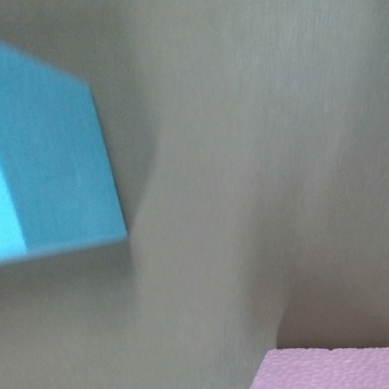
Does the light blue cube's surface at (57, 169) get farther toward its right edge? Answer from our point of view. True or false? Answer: true
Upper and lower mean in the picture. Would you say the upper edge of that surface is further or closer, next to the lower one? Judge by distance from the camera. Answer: further
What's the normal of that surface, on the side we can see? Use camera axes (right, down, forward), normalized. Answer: x=0.92, y=-0.21, z=-0.32
